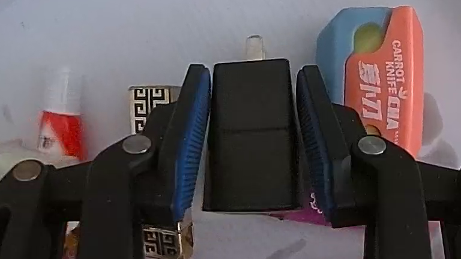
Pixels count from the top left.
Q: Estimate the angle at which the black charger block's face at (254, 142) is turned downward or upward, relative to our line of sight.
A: up by 11°
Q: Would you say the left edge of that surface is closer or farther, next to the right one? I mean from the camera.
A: farther
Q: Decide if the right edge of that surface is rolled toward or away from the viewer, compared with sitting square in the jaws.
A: toward
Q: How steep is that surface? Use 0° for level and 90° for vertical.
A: 18°
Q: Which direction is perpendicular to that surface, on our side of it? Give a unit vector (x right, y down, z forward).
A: x=-0.22, y=-0.22, z=-0.95
